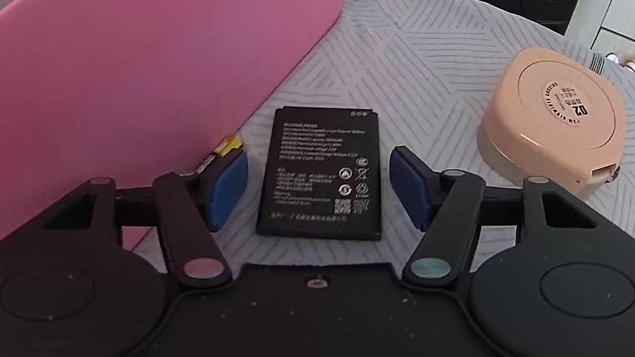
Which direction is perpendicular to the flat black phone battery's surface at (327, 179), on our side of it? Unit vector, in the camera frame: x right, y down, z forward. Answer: [0.00, -0.45, -0.89]
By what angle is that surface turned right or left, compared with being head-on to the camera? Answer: right by 1 degree
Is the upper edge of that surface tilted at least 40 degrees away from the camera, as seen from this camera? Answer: no
